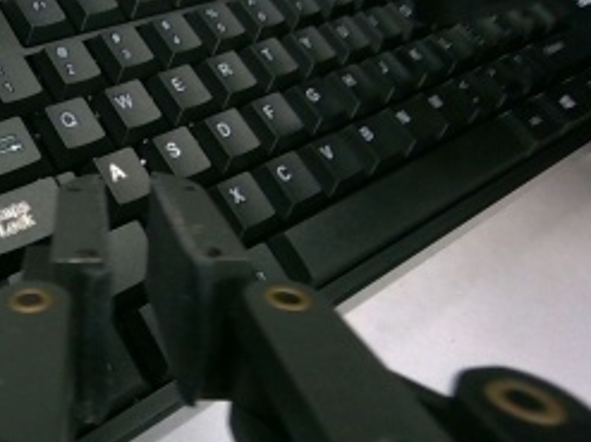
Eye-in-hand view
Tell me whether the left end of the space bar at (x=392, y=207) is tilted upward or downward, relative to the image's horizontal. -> Downward
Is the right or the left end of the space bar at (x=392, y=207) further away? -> The right end
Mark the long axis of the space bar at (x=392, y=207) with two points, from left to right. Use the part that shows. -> (x=286, y=267) and (x=520, y=134)
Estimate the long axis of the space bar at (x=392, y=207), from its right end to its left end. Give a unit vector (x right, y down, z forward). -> x=-0.63, y=0.36, z=-0.69
